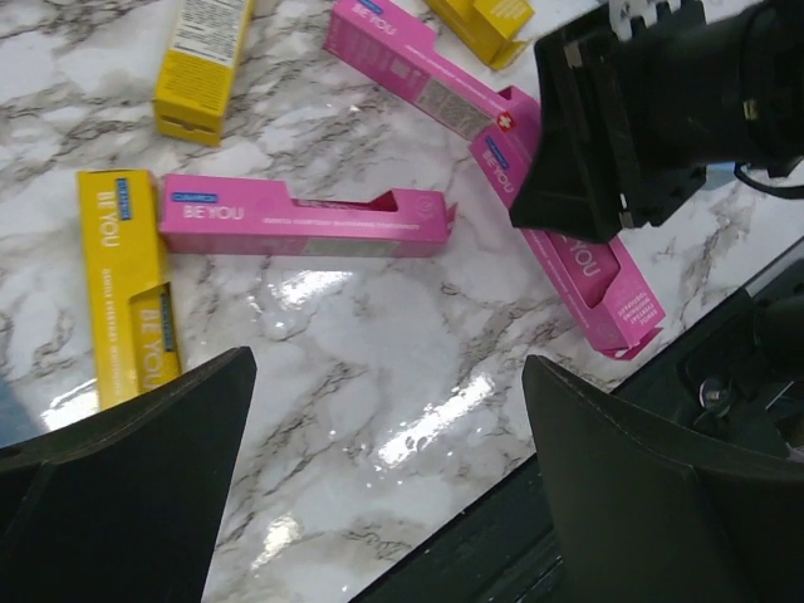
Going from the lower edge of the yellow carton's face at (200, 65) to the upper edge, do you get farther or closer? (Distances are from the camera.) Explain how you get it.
Normal (right, down, forward): x=0.32, y=-0.17, z=-0.93
Result: Farther.

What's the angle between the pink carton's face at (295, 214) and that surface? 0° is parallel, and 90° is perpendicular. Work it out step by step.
Normal (right, down, forward): x=0.30, y=-0.21, z=-0.93
Other normal: x=0.32, y=-0.17, z=-0.93
Result: 3 deg.

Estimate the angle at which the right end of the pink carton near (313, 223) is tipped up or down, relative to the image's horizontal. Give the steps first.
Ends: right (452, 230); left (160, 216)
Result: Down by 3 deg.

